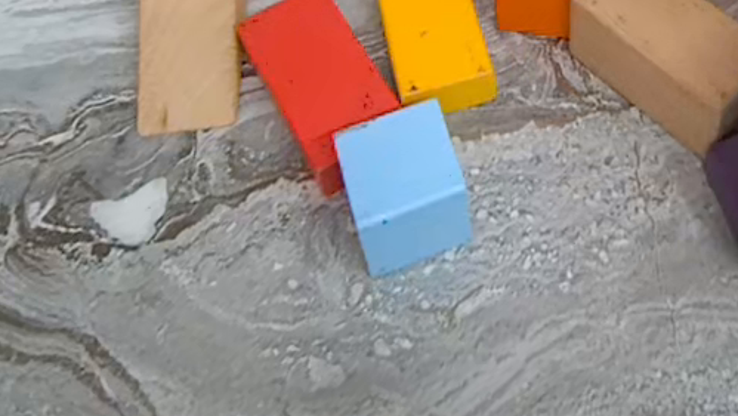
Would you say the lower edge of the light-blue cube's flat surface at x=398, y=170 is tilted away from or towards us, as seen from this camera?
Towards us.
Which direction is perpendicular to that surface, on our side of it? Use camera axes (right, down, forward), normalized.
x=-0.14, y=-0.45, z=-0.88
